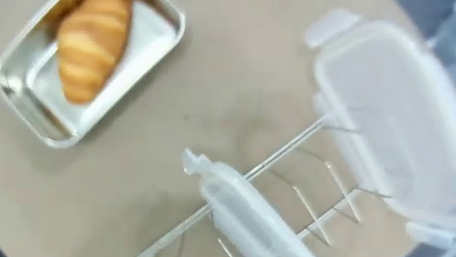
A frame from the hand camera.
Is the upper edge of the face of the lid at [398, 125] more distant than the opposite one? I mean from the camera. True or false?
false

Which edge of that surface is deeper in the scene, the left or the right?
left

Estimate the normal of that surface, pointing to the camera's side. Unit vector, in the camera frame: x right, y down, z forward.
x=-0.78, y=0.59, z=-0.21

